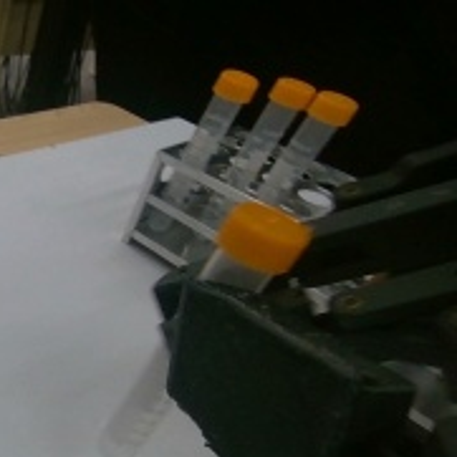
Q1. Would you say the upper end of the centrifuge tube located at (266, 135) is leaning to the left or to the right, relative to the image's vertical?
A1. Right.

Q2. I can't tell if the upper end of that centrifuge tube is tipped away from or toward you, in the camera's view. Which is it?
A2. Toward.

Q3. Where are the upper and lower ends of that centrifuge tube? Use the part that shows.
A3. (300, 80) and (235, 184)

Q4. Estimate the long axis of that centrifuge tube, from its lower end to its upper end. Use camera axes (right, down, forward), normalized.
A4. (0.44, -0.79, -0.42)

